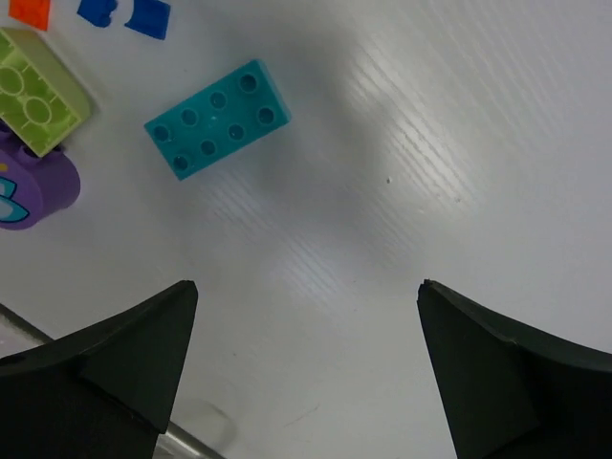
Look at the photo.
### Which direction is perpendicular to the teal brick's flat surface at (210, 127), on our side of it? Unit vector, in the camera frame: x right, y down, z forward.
(-0.01, 0.40, -0.92)

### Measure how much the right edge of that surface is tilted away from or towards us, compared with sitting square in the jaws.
0 degrees.

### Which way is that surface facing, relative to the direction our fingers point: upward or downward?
Up.

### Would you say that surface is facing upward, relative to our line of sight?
No.

